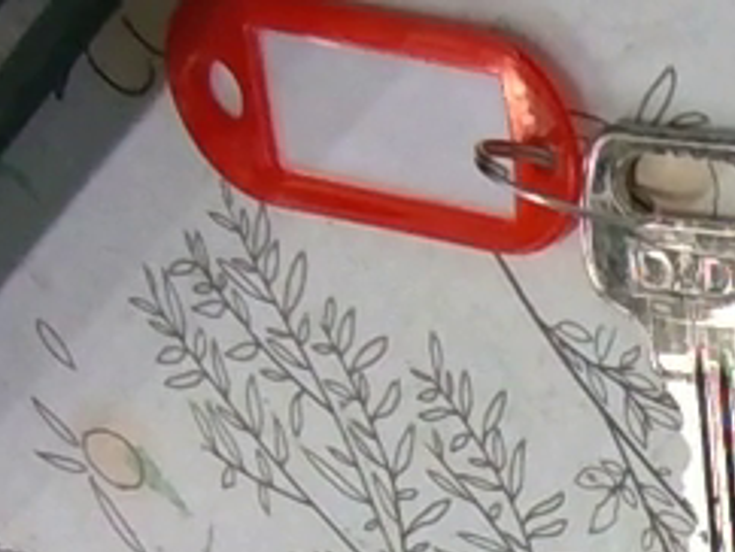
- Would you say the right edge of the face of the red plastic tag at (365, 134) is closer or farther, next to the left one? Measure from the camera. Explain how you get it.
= Normal (right, down, forward): x=-0.66, y=0.16, z=-0.74
Result: closer
